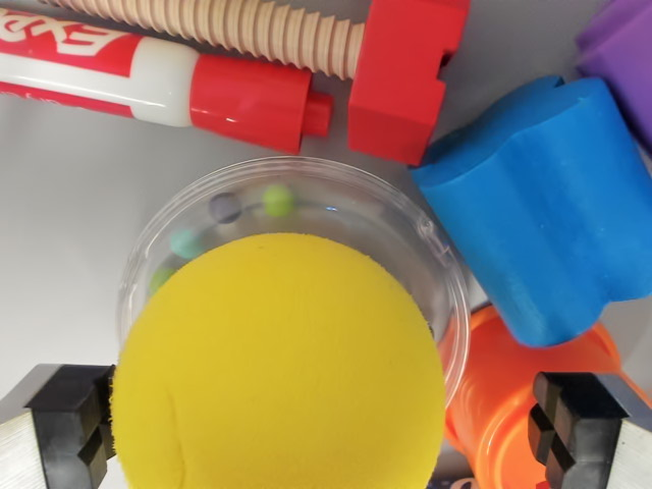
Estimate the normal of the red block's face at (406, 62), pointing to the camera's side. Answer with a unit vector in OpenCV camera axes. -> x=-0.22, y=0.42, z=-0.88
